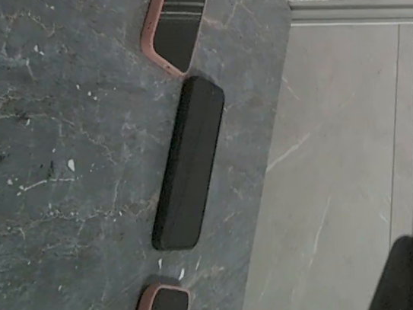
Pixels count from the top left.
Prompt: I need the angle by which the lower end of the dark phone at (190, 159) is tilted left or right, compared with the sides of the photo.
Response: Left by 10 deg

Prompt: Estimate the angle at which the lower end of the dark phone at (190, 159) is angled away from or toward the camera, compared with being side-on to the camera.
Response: Toward by 3 deg

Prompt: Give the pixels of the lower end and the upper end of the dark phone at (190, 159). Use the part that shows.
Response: (175, 249) and (204, 76)

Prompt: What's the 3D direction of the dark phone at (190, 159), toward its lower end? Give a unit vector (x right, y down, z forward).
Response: x=-0.10, y=0.99, z=-0.06

